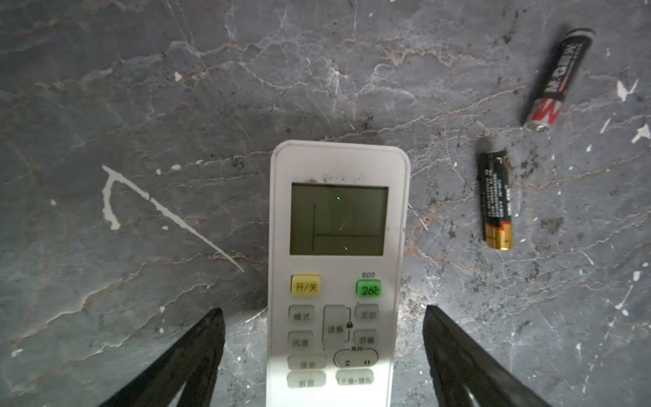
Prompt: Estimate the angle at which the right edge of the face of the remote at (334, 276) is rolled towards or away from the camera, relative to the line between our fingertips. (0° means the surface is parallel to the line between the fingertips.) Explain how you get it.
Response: Normal (right, down, forward): (0.10, 0.17, -0.98)
Line between the fingertips: (1.00, 0.00, 0.01)
Result: away from the camera by 5 deg

